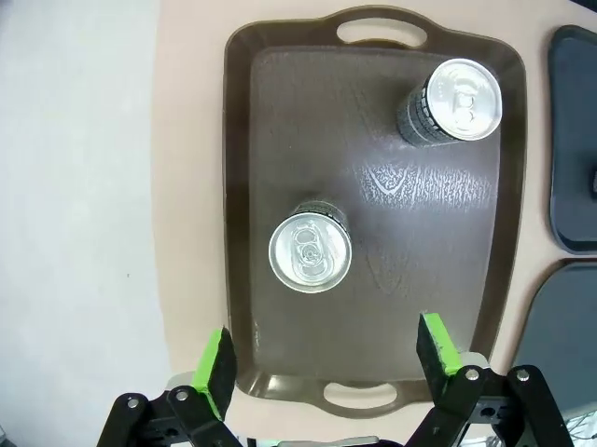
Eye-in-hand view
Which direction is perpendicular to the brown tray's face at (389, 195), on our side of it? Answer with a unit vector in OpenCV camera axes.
[-0.10, 0.21, -0.97]

